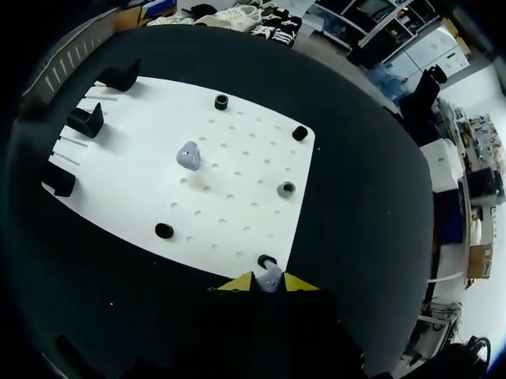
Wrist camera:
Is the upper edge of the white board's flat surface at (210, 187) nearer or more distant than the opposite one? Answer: More distant
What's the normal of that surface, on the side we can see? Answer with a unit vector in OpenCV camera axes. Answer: x=0.23, y=-0.23, z=-0.95
